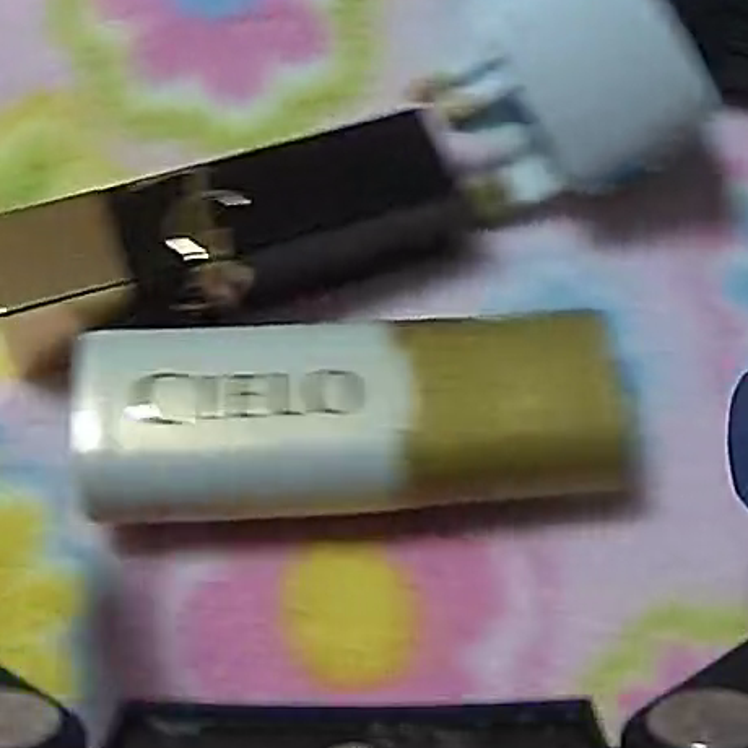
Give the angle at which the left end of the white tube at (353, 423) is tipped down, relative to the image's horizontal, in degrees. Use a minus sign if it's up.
3

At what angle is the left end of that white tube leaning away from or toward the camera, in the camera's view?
toward by 3 degrees

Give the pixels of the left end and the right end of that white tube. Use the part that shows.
(69, 433) and (638, 400)

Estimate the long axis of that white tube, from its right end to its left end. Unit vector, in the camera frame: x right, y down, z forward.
(-1.00, 0.06, -0.07)

